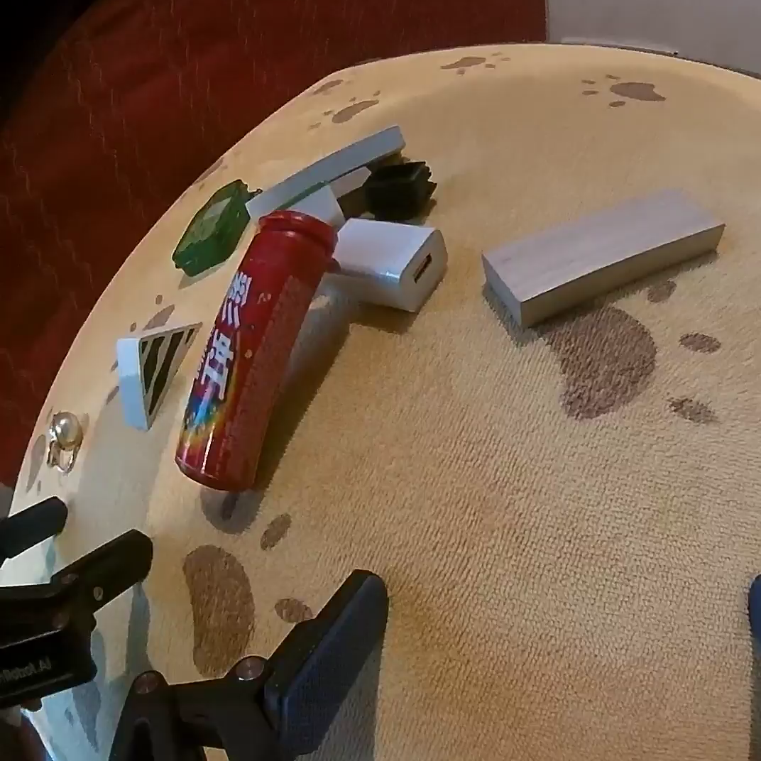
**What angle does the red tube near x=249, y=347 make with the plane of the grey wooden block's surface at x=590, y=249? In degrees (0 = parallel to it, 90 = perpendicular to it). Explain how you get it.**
Ends: upper x=312, y=217; lower x=206, y=486
Axis, lower to upper (right, down, forward): [0.35, -0.93, 0.12]
Other normal: [-0.37, -0.50, -0.78]
Result: 14°

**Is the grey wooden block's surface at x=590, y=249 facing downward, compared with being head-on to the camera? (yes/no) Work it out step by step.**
Normal (right, down, forward): [-0.37, -0.50, -0.78]
Result: no

